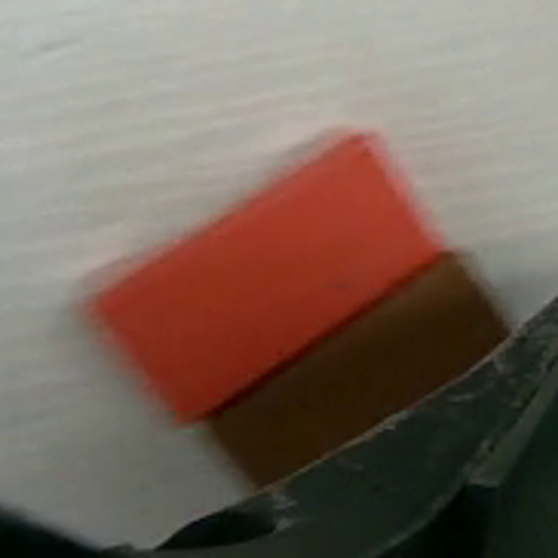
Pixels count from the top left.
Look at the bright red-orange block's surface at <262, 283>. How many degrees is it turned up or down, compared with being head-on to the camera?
10° down.
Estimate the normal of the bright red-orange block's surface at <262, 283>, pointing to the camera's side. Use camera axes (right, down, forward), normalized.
x=0.14, y=0.18, z=-0.97
